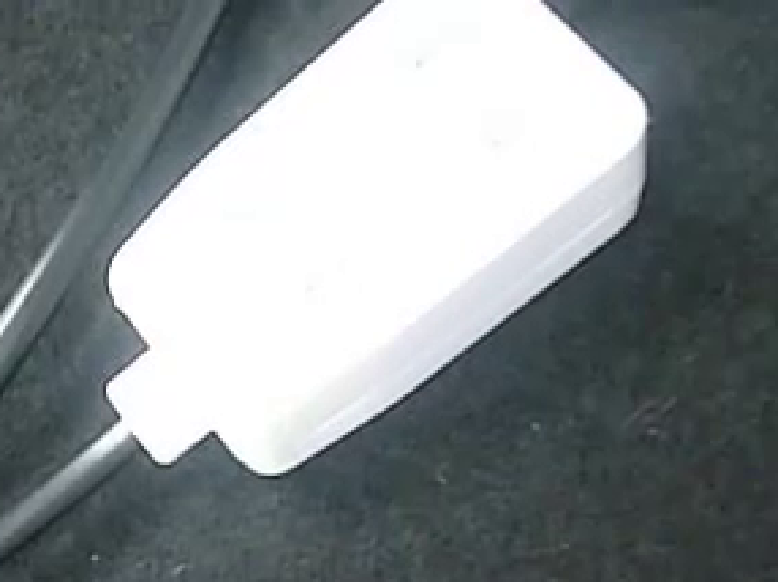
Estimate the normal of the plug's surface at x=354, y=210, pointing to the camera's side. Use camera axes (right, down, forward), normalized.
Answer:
(-0.17, -0.37, -0.91)
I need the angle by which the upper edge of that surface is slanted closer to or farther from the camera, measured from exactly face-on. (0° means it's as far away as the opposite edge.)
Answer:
26° farther.
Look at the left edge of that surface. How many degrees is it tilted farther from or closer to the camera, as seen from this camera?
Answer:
13° farther.
